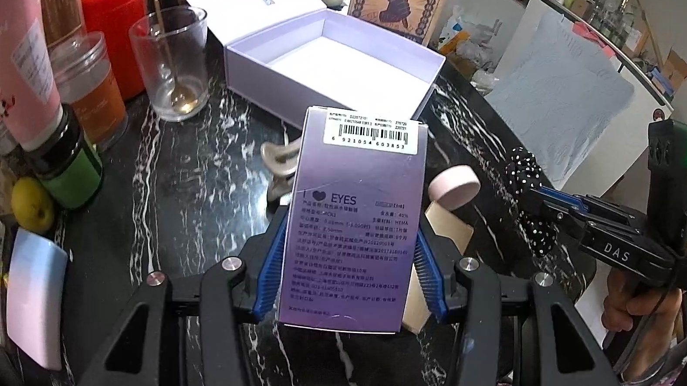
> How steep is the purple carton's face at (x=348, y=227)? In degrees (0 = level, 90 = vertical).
31 degrees
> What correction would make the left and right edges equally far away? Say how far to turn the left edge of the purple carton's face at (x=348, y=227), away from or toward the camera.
turn it 4 degrees away from the camera
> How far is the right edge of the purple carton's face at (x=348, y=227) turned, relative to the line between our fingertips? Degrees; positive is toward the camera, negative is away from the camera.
-3
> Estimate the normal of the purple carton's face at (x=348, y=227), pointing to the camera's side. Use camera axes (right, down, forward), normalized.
(0.06, -0.03, -1.00)
